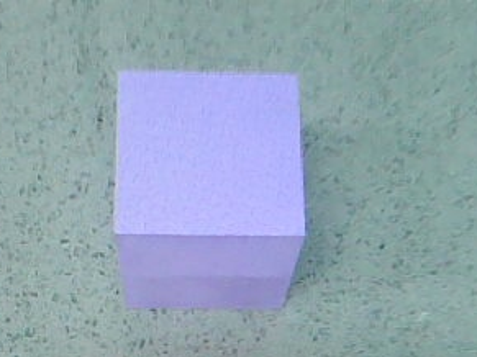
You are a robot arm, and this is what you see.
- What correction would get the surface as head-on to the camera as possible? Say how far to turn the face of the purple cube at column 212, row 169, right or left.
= Turn it left by 1 deg
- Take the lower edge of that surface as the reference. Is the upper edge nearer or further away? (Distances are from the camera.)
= Further away
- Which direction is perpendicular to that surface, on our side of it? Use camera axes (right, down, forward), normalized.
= x=0.05, y=-0.53, z=-0.85
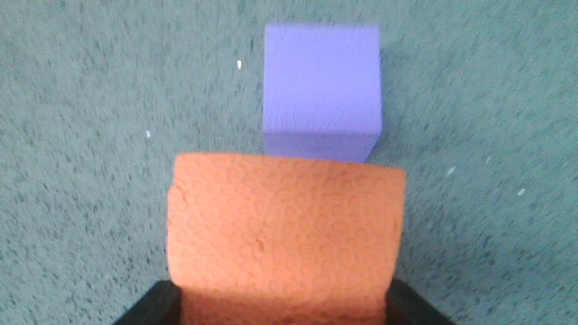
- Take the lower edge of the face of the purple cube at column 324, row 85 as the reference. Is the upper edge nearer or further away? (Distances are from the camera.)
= Further away
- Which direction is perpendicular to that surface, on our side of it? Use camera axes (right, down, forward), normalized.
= x=-0.02, y=-0.33, z=-0.94
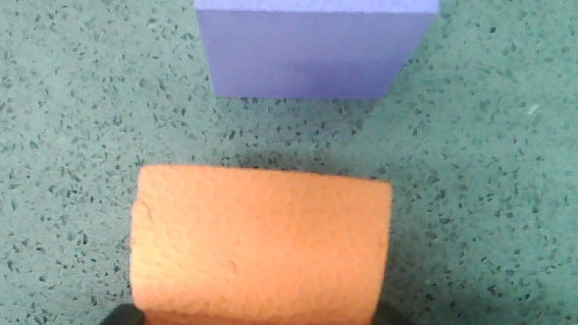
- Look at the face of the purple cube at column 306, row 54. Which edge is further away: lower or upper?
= Lower
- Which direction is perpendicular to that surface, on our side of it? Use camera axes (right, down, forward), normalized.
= x=-0.04, y=0.98, z=-0.21
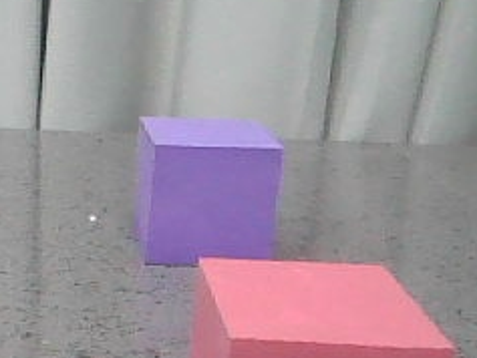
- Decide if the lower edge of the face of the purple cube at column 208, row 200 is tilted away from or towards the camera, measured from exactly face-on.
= Away
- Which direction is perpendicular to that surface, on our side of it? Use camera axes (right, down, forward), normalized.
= x=0.20, y=0.31, z=-0.93
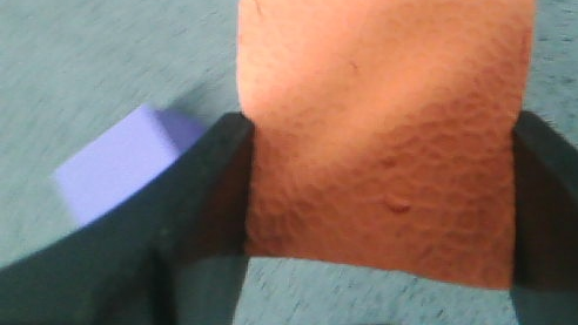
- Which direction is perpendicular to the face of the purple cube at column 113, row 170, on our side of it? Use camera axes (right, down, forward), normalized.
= x=-0.37, y=-0.11, z=-0.92
